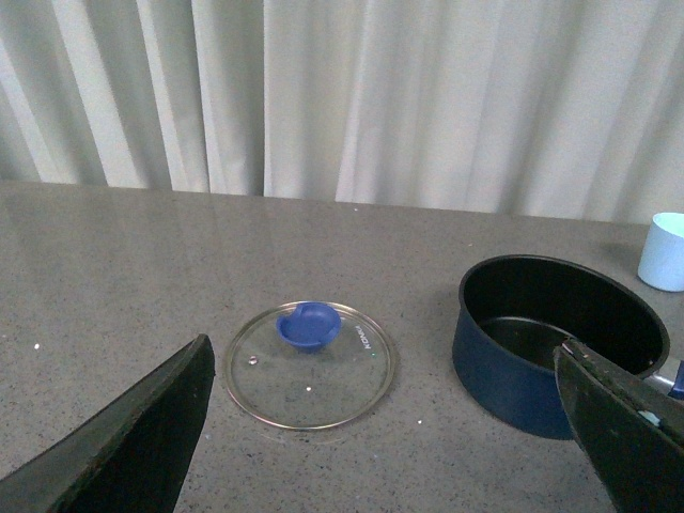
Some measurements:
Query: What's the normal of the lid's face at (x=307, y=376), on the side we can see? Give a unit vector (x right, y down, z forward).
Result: x=0.02, y=-0.85, z=-0.52
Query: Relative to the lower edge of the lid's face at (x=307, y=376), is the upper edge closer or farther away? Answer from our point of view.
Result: farther away
